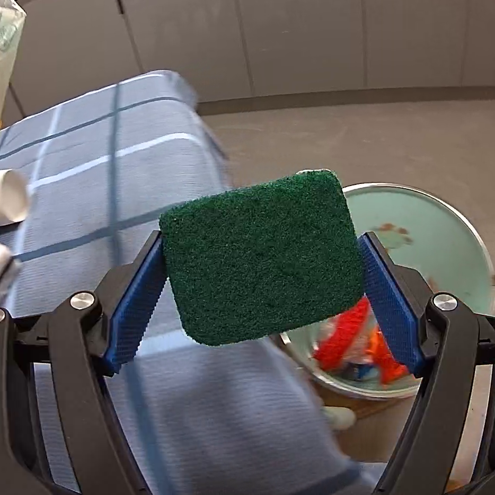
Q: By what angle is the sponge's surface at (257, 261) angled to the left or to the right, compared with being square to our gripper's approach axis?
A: To the right by 3°
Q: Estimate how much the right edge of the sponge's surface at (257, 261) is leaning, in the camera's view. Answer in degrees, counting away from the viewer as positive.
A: 2
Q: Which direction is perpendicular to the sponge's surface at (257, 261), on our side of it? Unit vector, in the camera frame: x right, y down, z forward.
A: (0.01, -0.02, -1.00)
